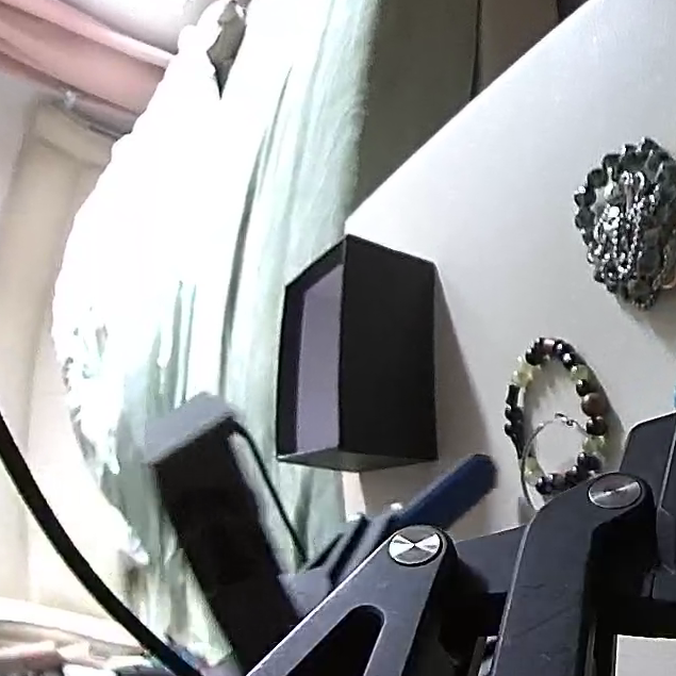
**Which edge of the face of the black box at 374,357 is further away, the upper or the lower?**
The upper edge

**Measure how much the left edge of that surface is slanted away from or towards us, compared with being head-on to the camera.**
Towards us by 29 degrees

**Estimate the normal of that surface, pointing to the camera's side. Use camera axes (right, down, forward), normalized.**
x=0.43, y=-0.23, z=-0.87

